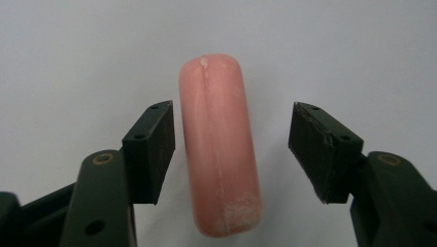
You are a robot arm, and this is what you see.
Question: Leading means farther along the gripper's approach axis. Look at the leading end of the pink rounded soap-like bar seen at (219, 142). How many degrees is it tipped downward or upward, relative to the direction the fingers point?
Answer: 64 degrees up

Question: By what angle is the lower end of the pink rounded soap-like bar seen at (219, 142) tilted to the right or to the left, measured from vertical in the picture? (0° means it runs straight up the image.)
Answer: 7 degrees right

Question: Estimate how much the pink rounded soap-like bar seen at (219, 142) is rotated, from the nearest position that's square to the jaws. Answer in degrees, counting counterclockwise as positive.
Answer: 8

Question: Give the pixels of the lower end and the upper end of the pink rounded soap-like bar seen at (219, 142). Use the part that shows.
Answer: (230, 235) and (208, 55)

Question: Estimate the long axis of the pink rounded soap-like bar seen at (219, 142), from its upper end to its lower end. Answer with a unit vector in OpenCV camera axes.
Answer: [0.12, 0.98, -0.15]

